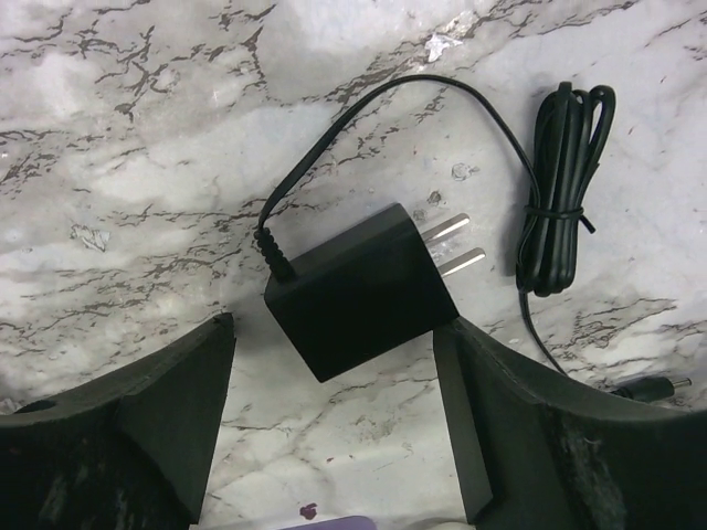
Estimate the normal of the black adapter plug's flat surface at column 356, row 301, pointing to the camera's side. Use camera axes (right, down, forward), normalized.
(-0.02, 0.38, -0.92)
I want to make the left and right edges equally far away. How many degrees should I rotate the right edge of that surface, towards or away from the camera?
turn it away from the camera by 1°
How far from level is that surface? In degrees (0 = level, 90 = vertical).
6°
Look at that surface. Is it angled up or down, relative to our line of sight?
down
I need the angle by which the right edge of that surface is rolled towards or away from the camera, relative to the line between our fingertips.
towards by 1°
